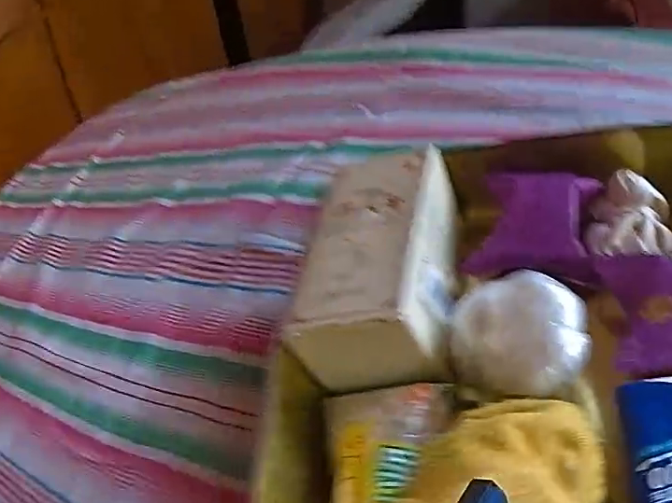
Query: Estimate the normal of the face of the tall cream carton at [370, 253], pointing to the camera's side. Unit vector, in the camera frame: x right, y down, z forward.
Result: [-0.41, -0.68, -0.61]
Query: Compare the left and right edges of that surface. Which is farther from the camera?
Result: left
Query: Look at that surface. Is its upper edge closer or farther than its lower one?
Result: farther
